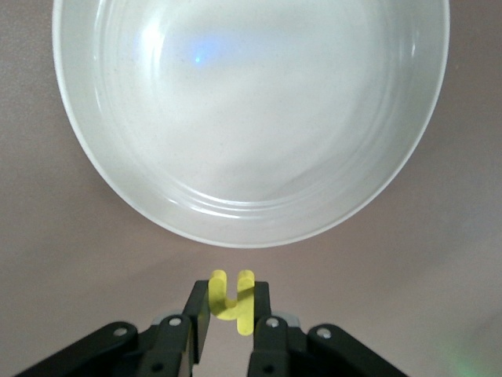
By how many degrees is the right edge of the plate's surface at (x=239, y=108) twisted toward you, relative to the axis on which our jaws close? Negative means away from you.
-10
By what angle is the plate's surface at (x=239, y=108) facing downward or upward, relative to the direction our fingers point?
19 degrees downward
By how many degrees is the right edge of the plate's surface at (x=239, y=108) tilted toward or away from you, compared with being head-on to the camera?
9 degrees away from me
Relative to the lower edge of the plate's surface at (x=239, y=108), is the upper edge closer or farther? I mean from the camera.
closer
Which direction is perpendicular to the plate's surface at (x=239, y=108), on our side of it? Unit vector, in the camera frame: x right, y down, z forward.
(0.18, 0.42, -0.89)
